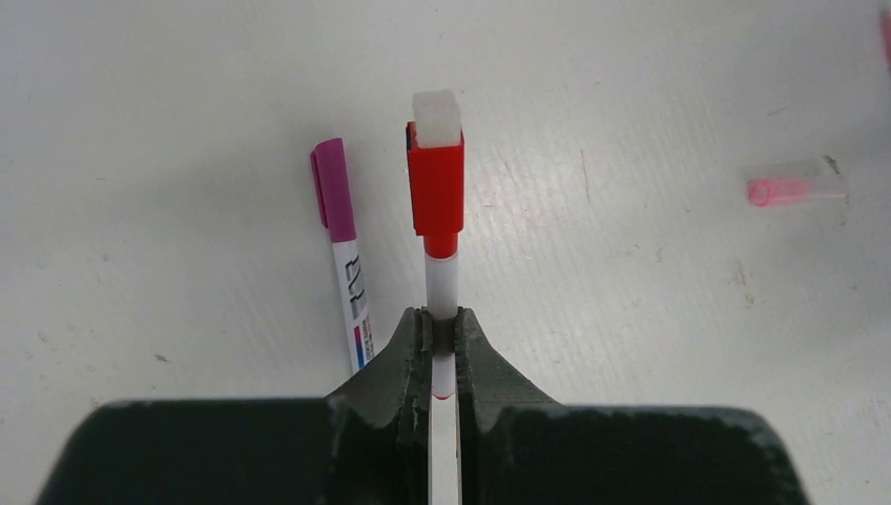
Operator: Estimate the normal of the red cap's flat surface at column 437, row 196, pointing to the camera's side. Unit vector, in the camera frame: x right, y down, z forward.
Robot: x=0.04, y=0.63, z=-0.78
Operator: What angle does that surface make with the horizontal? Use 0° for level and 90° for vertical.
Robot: 32 deg
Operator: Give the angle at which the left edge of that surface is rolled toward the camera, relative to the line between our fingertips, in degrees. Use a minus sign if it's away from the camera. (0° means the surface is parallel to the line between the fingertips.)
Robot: 3
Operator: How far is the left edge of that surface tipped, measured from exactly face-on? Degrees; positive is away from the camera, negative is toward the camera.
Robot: -2
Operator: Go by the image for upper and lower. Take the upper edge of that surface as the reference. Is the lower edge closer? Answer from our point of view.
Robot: No
